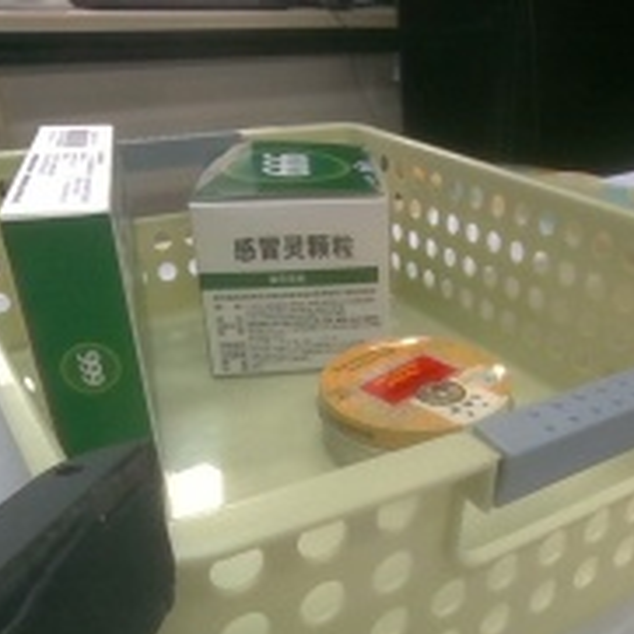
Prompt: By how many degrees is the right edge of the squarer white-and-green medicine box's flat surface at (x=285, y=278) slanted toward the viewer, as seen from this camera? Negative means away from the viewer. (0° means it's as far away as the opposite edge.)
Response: -1

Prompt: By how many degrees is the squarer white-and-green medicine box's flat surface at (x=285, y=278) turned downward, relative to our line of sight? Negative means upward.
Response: 20

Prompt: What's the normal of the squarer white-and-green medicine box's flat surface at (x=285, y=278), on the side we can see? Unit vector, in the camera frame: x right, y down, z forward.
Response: [0.06, 0.38, -0.92]

